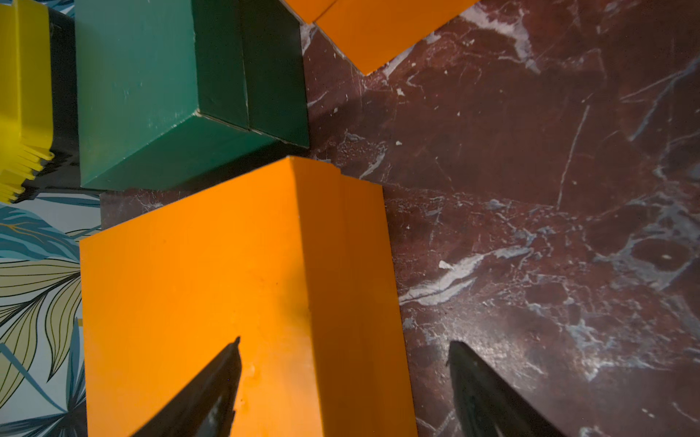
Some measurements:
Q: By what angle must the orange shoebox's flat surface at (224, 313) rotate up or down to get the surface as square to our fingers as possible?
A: turn it 25° down
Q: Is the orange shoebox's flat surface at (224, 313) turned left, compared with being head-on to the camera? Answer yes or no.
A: yes
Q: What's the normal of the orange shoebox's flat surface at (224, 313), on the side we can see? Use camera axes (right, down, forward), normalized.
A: (-0.47, 0.03, -0.88)
